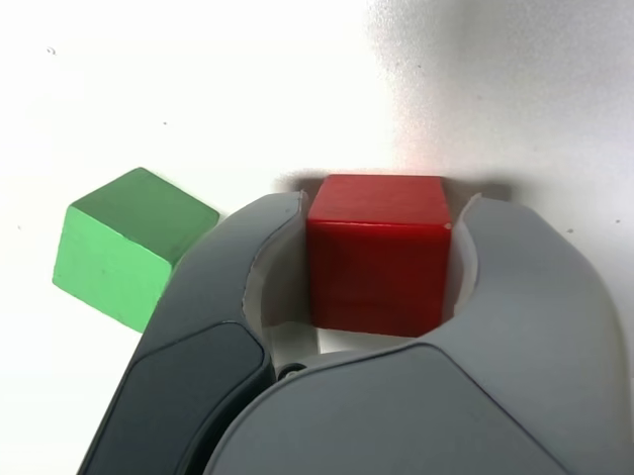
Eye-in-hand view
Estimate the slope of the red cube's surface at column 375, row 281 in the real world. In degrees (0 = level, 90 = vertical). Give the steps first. Normal (right, down, forward): [-0.20, 0.46, -0.87]
Up: [-0.19, 0.47, -0.86]
Result: 1°
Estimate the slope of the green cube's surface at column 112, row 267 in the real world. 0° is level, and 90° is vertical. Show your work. Normal (right, down, forward): [-0.16, 0.45, -0.88]
Up: [-0.19, 0.47, -0.86]
Result: 3°
